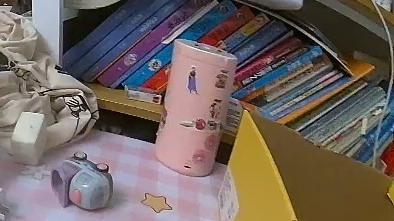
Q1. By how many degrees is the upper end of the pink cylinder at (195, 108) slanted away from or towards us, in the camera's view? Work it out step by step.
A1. Ends: upper (205, 44); lower (181, 173)
Axis, lower to upper (right, down, forward): [0.23, -0.94, -0.27]
Result: 16 degrees towards us.

